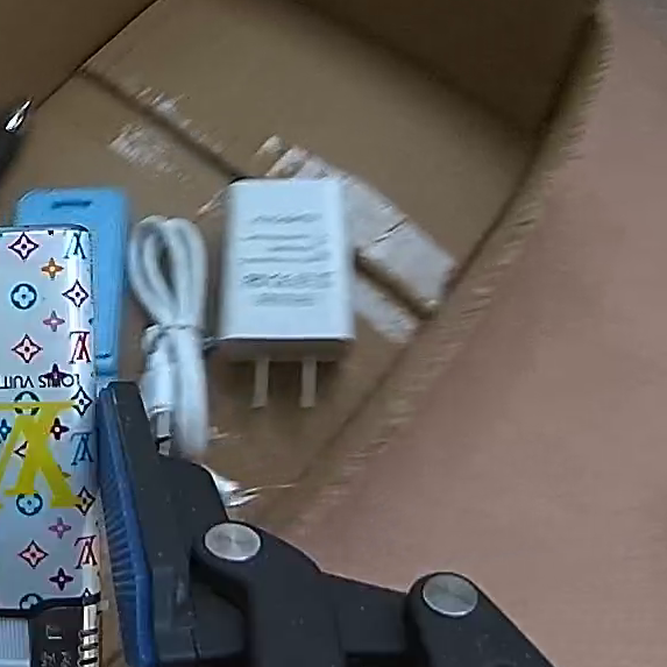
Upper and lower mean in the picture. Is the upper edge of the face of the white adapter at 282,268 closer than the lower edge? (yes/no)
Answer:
No.
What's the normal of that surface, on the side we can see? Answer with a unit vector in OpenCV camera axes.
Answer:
x=0.07, y=-0.32, z=-0.95
